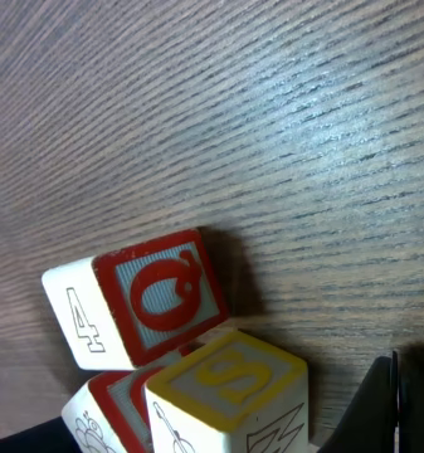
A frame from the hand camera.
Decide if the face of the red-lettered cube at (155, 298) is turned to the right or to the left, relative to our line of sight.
Right.
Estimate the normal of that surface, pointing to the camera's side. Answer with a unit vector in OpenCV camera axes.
x=0.55, y=-0.17, z=-0.82
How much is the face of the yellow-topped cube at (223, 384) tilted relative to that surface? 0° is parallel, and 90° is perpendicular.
62 degrees.
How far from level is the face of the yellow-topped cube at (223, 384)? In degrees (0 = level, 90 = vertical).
89 degrees.
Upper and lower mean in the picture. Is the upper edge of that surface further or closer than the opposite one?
Further.
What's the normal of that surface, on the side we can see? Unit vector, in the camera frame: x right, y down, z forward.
x=-0.02, y=-0.92, z=-0.40
